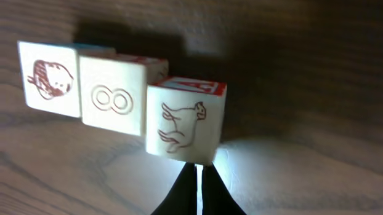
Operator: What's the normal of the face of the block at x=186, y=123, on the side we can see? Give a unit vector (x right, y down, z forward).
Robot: x=-0.18, y=0.24, z=-0.95
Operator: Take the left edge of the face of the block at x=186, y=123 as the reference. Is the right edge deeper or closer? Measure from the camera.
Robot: Closer.
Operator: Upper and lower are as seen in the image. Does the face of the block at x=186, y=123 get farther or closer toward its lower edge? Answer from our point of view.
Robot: Farther.
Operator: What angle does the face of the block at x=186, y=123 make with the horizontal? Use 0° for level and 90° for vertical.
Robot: 4°.
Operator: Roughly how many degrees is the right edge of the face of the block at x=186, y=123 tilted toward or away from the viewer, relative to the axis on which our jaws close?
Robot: 9° toward the viewer.
